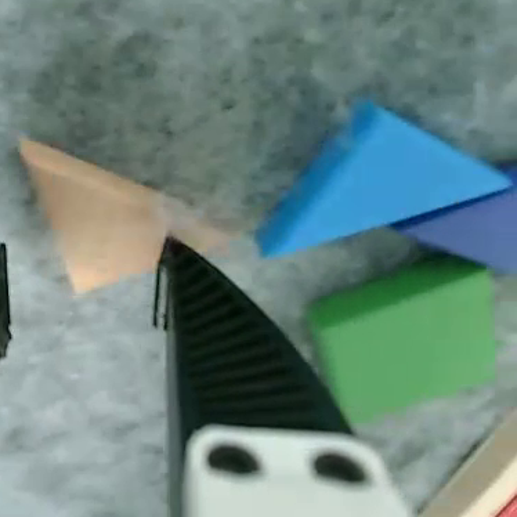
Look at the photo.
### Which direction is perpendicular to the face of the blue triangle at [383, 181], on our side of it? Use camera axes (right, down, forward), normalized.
[0.30, 0.61, -0.74]

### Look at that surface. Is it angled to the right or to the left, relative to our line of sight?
To the right

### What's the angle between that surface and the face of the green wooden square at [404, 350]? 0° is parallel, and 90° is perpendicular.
1 degree

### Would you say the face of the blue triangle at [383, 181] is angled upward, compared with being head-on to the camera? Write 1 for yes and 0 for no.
0

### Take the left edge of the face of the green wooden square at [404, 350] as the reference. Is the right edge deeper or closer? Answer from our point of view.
Deeper

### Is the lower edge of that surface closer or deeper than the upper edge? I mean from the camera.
Deeper

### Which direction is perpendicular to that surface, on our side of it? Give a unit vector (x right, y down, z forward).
[0.28, 0.61, -0.74]

